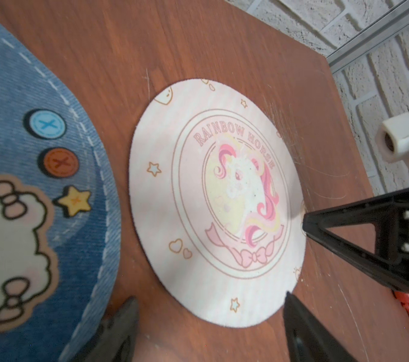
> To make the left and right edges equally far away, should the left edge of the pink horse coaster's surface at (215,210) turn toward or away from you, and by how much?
turn it away from me by 38°
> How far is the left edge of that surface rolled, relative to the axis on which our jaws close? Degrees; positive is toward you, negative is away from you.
37
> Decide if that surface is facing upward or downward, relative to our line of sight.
up
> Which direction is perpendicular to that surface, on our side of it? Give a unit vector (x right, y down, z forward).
(0.56, -0.27, -0.78)
